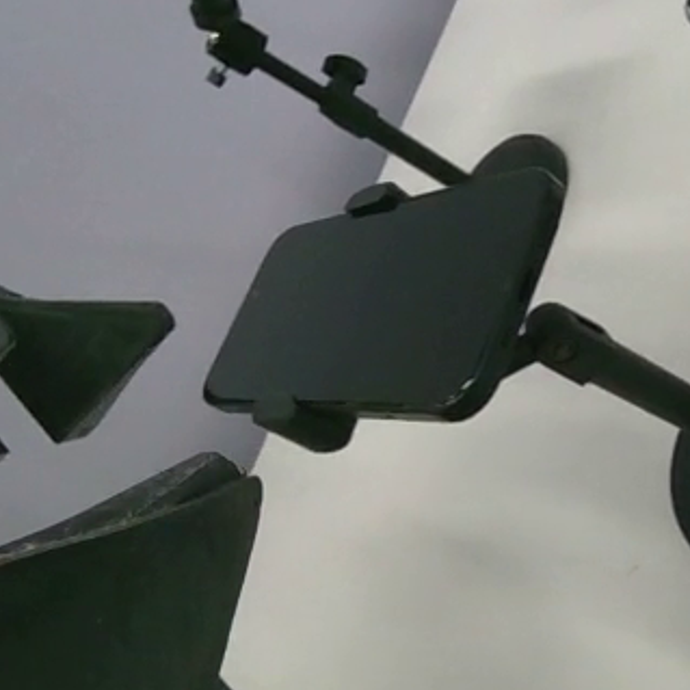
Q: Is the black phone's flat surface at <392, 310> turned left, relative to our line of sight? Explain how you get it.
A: Normal (right, down, forward): [-0.75, -0.47, -0.46]
Result: Yes.
